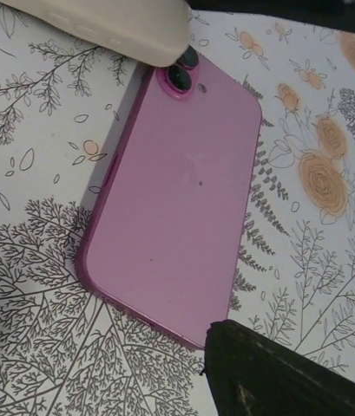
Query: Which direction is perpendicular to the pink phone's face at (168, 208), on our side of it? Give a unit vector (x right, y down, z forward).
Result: x=0.69, y=-0.25, z=-0.68
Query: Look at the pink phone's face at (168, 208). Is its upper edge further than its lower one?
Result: Yes
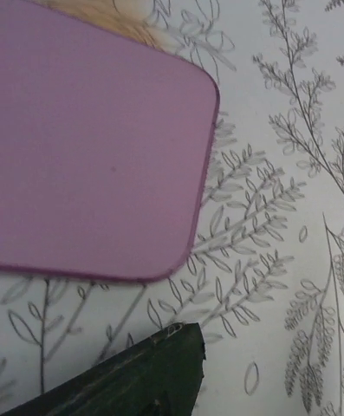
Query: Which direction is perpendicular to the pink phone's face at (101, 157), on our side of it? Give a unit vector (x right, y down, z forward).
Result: x=0.13, y=-0.30, z=-0.94
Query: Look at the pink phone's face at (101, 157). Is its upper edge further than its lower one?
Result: Yes
